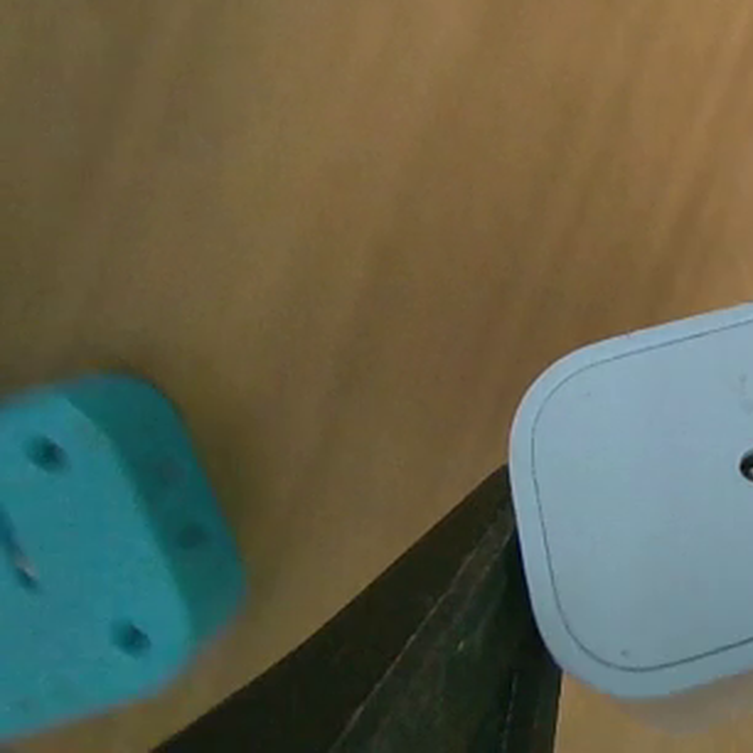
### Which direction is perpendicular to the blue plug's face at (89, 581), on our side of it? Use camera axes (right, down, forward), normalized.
(-0.40, 0.30, -0.87)

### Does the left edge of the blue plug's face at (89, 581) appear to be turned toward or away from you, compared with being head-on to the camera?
Away.

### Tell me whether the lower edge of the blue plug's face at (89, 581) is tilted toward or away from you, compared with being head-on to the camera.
Away.

